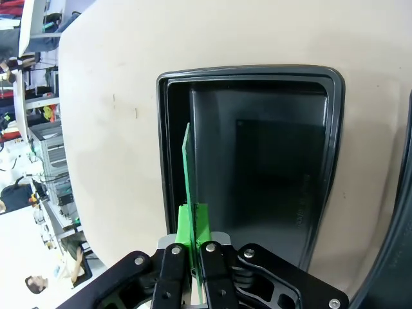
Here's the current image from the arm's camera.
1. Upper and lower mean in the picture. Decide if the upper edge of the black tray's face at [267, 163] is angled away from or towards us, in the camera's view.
Towards us
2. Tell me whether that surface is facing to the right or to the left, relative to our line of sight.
To the left
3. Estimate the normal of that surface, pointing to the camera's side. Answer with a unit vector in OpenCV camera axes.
(-0.64, 0.22, -0.73)
